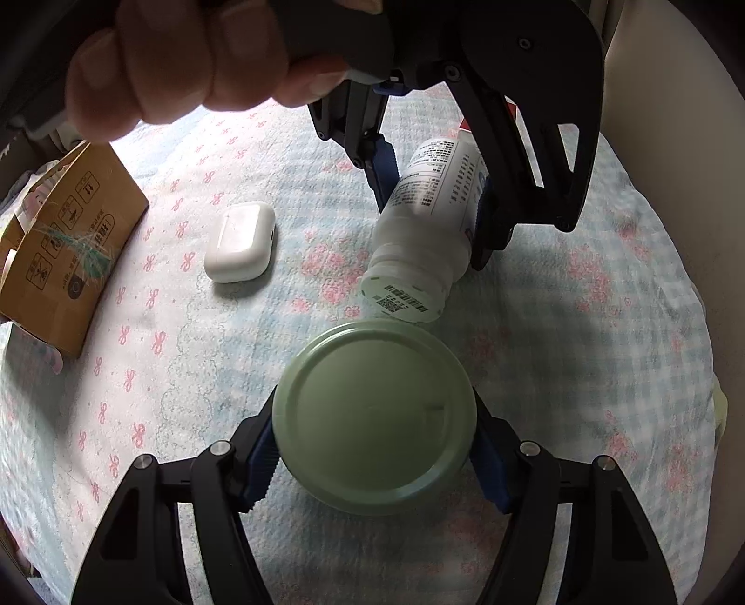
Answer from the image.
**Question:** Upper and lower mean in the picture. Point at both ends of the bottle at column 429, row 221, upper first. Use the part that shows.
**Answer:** column 462, row 125 and column 394, row 317

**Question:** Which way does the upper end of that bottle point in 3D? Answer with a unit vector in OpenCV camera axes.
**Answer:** (0.36, -0.89, 0.29)

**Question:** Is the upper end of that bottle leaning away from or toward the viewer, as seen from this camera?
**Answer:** Away.

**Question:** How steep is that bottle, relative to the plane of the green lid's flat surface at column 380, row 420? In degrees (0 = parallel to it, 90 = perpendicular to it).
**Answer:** 9°.

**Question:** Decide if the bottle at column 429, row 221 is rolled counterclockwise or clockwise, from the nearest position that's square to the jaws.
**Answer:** CW.

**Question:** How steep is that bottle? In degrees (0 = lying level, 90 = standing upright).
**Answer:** 8°.

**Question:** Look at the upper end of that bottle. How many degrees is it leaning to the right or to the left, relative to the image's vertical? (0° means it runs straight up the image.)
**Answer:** Right by 19°.

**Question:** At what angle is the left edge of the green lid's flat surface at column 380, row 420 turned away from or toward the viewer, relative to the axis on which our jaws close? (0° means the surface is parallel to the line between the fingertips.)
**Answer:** Away by 2°.

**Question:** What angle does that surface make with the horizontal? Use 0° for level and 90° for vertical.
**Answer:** 1°.

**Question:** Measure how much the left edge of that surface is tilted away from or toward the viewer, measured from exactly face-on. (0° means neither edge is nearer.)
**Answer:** Away by 1°.

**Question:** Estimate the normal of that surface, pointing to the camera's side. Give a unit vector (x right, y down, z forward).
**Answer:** (-0.04, -0.49, -0.87)

